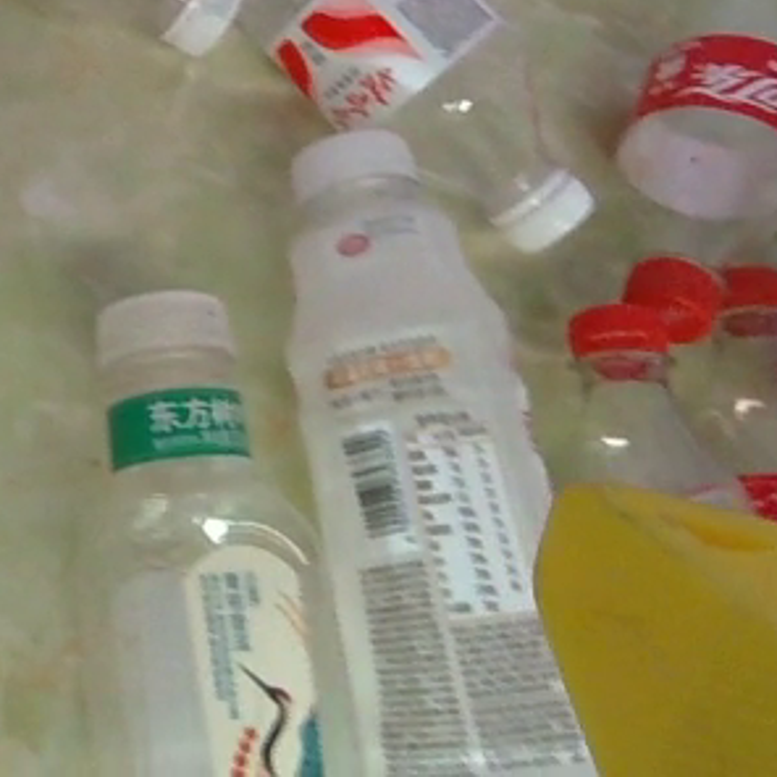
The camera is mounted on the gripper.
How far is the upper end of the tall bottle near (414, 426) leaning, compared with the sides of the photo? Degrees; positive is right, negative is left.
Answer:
-11
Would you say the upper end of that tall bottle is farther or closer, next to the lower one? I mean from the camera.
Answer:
farther
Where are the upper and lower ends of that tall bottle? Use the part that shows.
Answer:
(356, 131) and (483, 776)
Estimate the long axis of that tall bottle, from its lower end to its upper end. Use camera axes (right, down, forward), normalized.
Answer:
x=-0.14, y=-0.96, z=0.23
